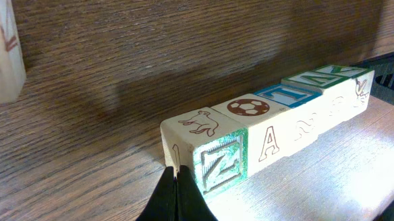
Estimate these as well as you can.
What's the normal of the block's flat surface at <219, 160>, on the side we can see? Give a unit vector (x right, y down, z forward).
x=0.53, y=0.26, z=-0.81
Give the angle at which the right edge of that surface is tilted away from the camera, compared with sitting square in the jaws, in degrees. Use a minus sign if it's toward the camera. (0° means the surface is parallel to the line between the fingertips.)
27
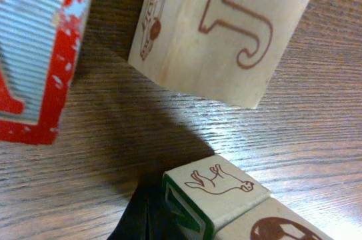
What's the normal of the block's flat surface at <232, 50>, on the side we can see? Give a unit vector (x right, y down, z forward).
x=0.44, y=0.41, z=-0.80
